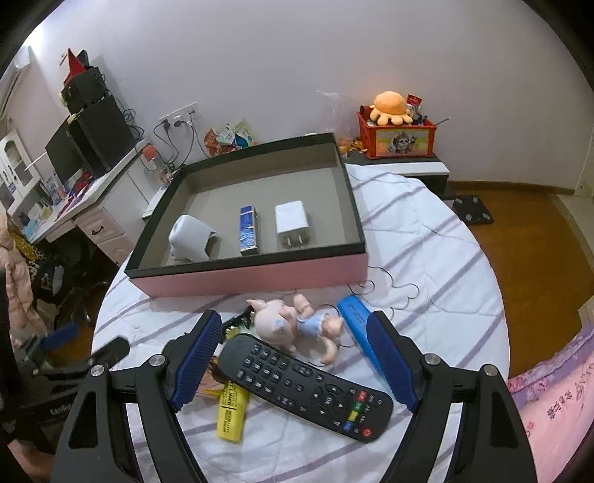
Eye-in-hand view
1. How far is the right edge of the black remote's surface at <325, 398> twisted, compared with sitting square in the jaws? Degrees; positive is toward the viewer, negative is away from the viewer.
3
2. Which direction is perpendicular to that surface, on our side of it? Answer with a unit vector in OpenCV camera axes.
[-0.04, -0.64, -0.77]
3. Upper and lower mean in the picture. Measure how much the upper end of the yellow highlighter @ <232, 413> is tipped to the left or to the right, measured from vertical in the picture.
9° right
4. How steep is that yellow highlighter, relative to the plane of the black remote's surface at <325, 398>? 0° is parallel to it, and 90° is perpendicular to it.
0°
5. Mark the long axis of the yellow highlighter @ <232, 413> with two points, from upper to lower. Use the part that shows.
<237, 384> and <227, 442>
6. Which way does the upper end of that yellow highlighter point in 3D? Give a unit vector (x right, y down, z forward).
[0.11, -0.77, 0.63]
